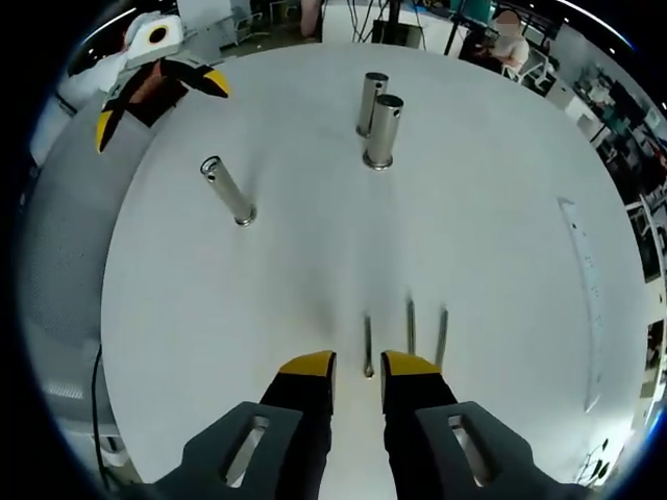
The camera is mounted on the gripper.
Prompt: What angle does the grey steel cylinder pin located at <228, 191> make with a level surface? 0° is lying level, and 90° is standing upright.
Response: 87°.

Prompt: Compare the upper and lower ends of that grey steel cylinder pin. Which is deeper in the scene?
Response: Lower.

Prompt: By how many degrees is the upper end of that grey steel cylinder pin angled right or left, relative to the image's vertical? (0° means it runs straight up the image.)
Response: 36° left.

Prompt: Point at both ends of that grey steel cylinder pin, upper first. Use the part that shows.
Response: <206, 159> and <251, 222>

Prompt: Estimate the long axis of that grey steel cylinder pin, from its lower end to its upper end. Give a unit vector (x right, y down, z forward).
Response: [-0.01, -0.31, -0.95]

